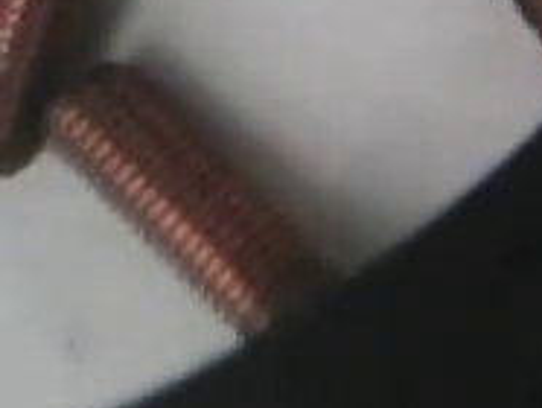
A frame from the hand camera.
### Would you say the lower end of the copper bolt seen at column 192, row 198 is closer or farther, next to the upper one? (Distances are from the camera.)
Closer.

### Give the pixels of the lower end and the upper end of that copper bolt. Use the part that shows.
column 301, row 315 and column 82, row 79

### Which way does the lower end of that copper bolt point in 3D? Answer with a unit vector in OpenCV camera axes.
[0.66, 0.72, -0.19]

